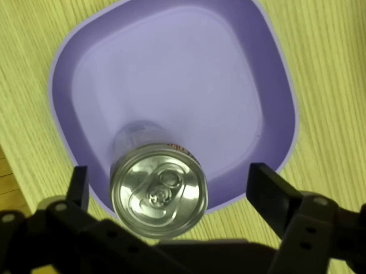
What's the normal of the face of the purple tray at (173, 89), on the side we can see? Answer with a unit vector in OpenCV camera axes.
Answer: x=0.22, y=0.13, z=-0.97
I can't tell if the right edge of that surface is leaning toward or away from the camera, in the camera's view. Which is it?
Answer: away from the camera
